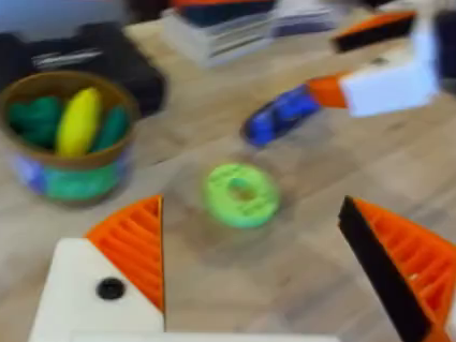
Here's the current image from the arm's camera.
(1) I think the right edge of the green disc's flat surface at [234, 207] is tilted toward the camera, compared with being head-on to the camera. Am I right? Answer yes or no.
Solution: No.
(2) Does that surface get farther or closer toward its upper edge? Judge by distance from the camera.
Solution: Farther.
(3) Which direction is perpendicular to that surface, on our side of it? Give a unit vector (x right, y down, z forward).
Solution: (0.27, -0.65, -0.71)
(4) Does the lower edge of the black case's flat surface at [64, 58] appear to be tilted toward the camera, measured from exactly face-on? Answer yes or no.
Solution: Yes.
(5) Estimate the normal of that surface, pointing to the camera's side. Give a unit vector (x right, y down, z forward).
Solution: (0.27, -0.68, -0.68)
